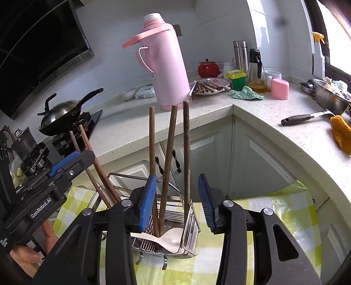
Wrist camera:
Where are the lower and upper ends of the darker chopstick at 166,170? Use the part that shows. 159,235 and 175,105
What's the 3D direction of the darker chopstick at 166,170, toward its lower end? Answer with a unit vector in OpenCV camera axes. (-0.13, 0.92, 0.38)
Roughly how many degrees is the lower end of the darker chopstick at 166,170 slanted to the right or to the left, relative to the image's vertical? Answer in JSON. {"direction": "left", "degrees": 7}
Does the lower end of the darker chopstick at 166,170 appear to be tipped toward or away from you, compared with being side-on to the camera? Away.
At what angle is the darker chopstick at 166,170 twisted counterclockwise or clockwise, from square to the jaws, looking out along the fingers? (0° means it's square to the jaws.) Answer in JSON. {"direction": "CW", "degrees": 7}
